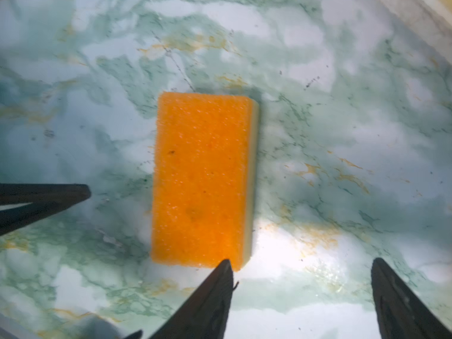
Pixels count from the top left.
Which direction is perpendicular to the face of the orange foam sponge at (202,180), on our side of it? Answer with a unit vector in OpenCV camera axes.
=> (-0.42, 0.07, -0.91)
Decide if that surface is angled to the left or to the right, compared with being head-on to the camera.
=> left
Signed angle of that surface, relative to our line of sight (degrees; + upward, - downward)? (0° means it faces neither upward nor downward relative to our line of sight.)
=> -8
